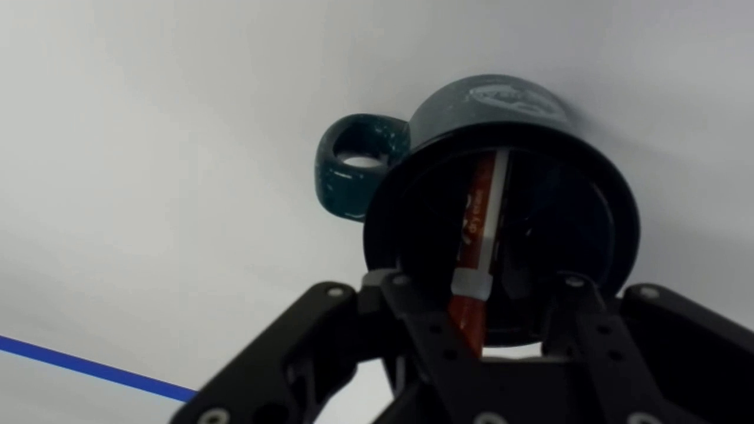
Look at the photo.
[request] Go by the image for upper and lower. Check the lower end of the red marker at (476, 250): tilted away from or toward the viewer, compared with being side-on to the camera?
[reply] Toward
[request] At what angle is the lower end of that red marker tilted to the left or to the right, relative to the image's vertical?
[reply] Left by 9°
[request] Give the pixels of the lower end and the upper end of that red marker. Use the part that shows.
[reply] (460, 353) and (492, 150)
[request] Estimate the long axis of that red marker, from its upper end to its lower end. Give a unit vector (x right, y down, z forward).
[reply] [-0.20, 0.95, -0.23]
